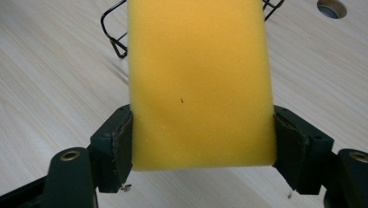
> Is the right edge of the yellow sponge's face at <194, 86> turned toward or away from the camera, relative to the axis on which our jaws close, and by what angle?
toward by 1 deg
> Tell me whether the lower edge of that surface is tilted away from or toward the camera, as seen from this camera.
toward
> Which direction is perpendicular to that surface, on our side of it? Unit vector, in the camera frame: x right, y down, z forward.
x=-0.01, y=-0.07, z=-1.00
